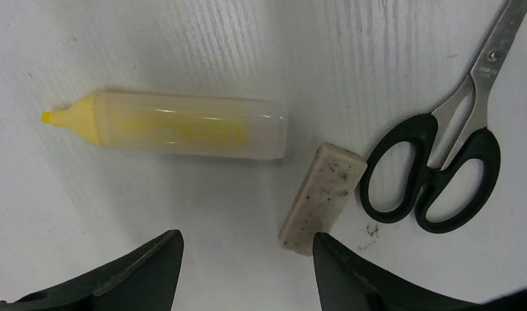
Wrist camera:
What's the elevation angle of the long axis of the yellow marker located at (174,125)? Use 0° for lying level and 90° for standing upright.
1 degree
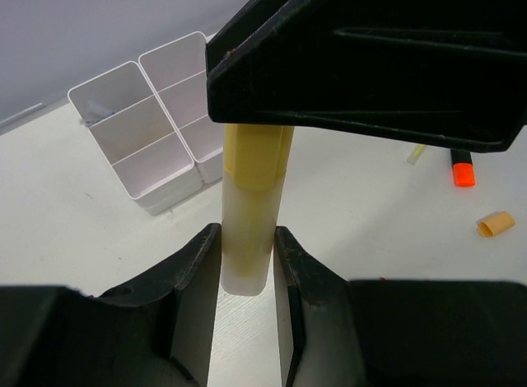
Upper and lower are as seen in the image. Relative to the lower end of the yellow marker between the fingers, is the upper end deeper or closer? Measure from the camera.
closer
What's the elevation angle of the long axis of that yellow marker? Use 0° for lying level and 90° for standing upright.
60 degrees
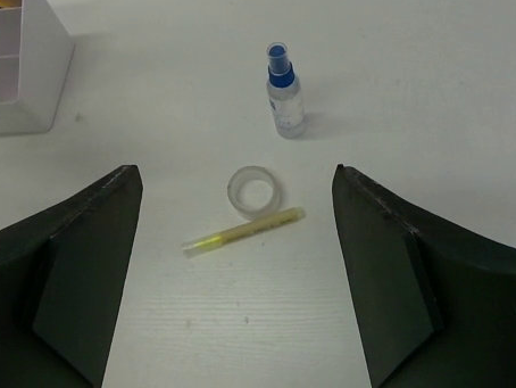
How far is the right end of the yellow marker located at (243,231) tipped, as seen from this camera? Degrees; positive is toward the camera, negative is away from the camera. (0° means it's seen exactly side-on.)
7
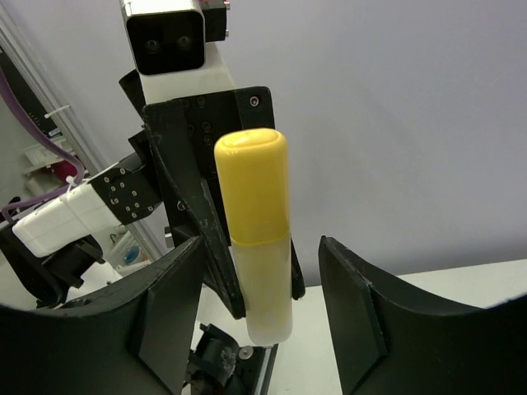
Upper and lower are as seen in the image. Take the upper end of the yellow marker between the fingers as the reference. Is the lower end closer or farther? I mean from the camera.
farther
